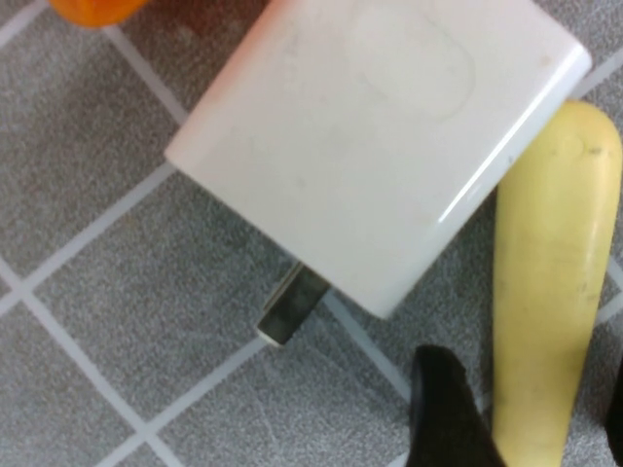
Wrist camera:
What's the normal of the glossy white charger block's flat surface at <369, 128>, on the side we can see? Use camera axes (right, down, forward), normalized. (0.02, 0.10, -0.99)
